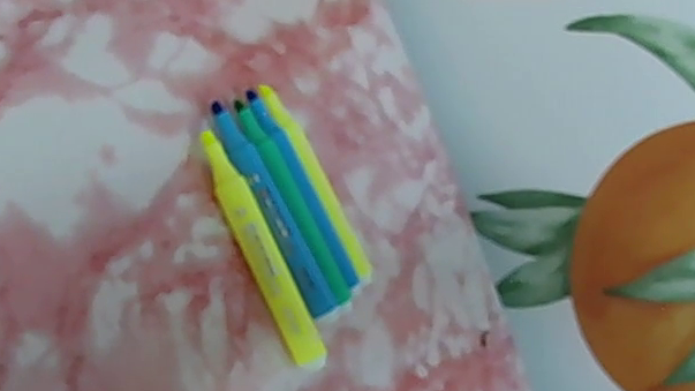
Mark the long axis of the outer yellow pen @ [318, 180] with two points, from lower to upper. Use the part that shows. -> [370, 278] and [266, 82]
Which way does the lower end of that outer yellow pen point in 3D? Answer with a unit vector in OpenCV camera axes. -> [0.46, 0.88, 0.15]
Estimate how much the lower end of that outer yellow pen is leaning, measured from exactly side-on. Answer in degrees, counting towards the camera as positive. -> -7
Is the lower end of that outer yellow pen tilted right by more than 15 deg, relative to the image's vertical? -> Yes
